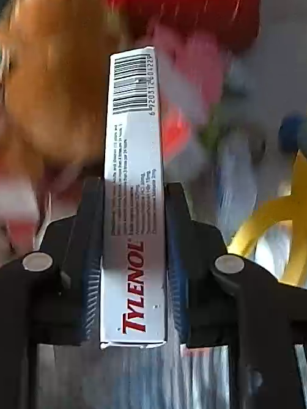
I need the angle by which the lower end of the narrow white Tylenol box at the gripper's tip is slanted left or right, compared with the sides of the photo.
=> 0 deg
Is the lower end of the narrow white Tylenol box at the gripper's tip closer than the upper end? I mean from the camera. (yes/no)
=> yes
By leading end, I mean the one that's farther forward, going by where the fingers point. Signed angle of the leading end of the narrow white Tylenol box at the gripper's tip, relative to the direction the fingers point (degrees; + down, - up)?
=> -38
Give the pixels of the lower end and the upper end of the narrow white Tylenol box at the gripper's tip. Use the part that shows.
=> (134, 347) and (134, 47)
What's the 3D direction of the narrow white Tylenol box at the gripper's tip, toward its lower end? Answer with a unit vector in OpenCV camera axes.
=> (0.02, 0.94, -0.33)
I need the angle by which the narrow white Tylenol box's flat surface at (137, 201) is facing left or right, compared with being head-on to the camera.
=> left by 9 deg
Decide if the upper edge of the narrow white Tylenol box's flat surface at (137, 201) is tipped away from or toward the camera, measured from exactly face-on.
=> away from the camera
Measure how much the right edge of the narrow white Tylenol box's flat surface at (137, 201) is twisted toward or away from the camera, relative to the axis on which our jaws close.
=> toward the camera by 10 deg
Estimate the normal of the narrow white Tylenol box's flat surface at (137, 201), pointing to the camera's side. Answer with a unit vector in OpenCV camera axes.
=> (-0.10, -0.33, -0.94)
